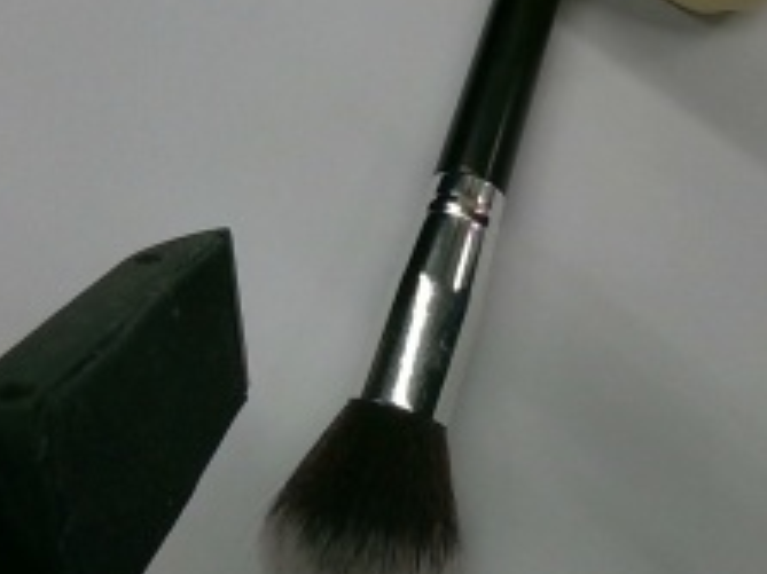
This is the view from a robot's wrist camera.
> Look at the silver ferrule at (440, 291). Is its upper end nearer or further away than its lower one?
further away
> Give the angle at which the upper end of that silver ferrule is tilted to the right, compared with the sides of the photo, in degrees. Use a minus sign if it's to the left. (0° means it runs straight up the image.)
17
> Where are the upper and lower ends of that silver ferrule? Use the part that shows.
(475, 176) and (405, 410)
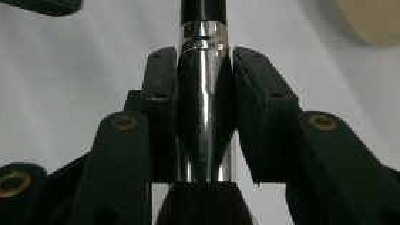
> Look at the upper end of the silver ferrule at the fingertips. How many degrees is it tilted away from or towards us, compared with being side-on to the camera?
away by 6 degrees
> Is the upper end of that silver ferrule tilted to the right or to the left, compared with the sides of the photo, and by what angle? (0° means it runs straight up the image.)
0 degrees
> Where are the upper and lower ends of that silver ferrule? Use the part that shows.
(204, 21) and (204, 182)
